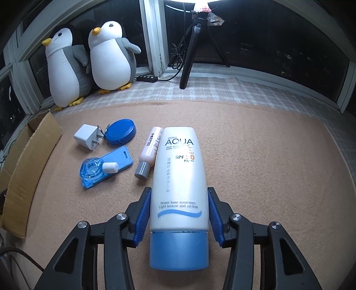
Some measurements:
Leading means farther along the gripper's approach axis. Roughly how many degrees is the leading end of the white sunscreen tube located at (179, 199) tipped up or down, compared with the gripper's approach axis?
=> Up by 40°
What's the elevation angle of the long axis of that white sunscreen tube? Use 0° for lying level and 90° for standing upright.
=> 2°
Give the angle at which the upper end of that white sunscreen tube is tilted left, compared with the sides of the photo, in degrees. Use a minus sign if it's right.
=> -1
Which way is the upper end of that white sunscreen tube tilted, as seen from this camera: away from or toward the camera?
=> Away
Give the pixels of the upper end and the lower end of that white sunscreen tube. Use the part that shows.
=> (180, 126) and (178, 270)
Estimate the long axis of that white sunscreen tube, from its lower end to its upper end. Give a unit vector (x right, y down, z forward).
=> [0.02, -0.77, 0.63]
